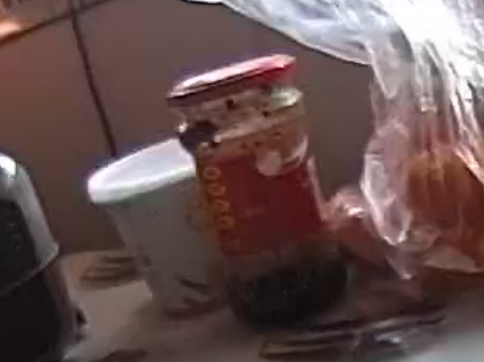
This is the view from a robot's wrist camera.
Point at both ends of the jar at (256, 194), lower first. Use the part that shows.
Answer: (296, 322) and (218, 67)
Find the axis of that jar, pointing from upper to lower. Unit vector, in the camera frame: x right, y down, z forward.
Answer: x=0.30, y=0.92, z=0.23
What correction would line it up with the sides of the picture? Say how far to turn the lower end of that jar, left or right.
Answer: Turn it left by 17 degrees.
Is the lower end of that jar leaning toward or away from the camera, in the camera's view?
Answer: Away from the camera.
